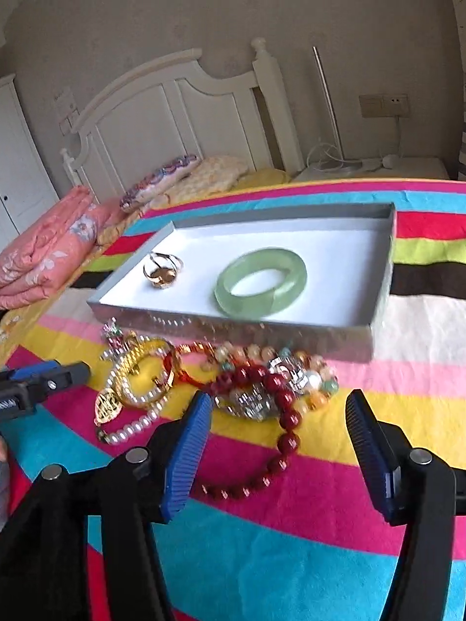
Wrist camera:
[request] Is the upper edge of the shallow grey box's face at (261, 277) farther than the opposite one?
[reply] yes
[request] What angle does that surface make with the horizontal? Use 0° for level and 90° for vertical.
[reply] 1 deg
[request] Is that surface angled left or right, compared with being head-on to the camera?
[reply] left
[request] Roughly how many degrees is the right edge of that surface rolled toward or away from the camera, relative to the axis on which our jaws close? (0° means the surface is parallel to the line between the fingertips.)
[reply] toward the camera by 15 deg
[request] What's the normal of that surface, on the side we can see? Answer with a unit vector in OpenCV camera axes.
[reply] (-0.35, -0.72, -0.60)
